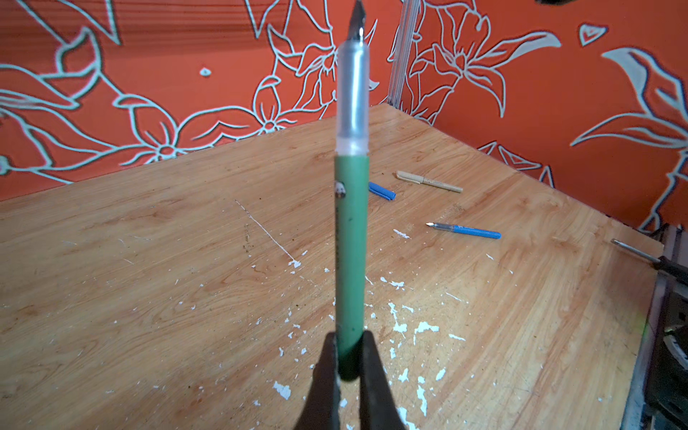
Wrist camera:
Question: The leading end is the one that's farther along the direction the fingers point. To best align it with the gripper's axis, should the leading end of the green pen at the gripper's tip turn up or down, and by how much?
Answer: Turn it 71° down.

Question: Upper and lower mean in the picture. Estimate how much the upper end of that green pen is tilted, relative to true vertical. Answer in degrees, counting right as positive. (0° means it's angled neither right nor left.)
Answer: -6

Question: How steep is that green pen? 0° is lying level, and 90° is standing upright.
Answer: 56°.

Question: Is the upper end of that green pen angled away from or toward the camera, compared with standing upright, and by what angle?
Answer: 34° away from the camera.

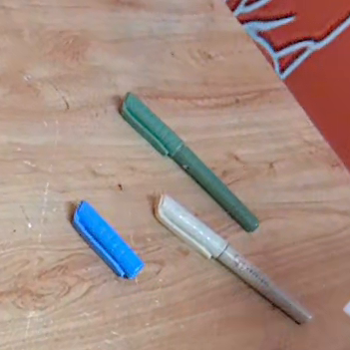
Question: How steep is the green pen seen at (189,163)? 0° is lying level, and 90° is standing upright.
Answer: 1°.

